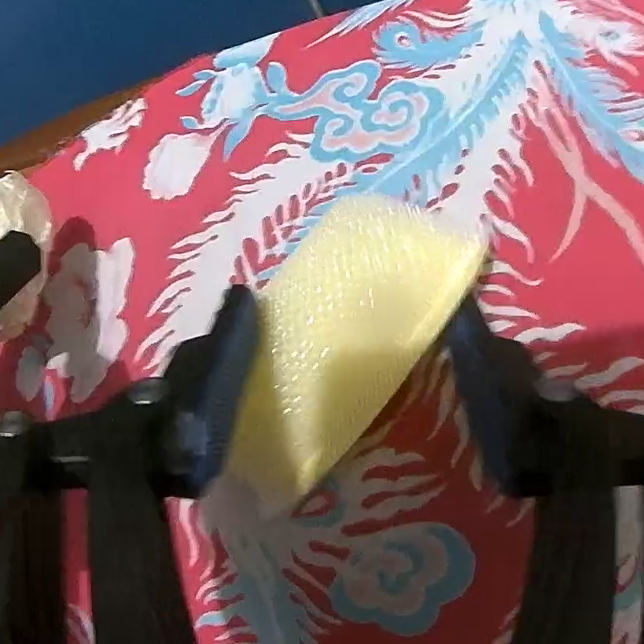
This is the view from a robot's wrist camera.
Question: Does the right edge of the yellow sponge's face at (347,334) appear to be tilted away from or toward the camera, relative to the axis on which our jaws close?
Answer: Toward

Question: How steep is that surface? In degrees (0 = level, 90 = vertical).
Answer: 10°

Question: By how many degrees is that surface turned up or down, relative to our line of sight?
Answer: Up by 10°

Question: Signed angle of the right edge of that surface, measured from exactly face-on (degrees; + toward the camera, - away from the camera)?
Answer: 12

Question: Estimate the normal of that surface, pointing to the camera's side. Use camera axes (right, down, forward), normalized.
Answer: x=-0.25, y=-0.19, z=-0.95

